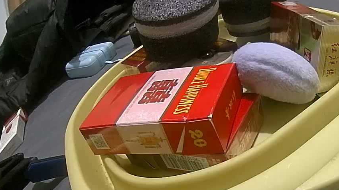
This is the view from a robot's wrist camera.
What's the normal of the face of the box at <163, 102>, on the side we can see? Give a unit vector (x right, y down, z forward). x=-0.30, y=-0.82, z=-0.48
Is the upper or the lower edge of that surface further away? The upper edge
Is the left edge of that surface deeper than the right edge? Yes
